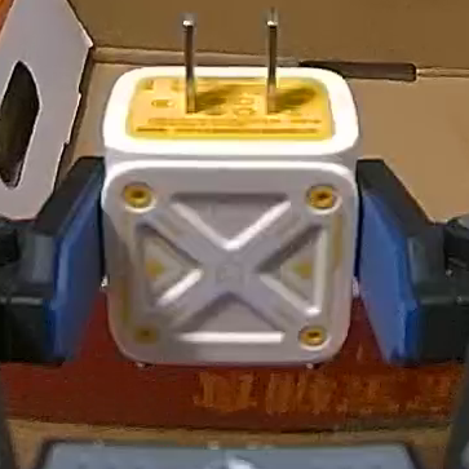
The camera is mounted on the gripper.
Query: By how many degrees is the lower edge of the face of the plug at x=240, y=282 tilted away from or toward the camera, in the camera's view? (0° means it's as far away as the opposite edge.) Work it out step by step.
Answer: Normal (right, down, forward): x=-0.01, y=0.50, z=-0.87
Result: Away by 33 degrees.
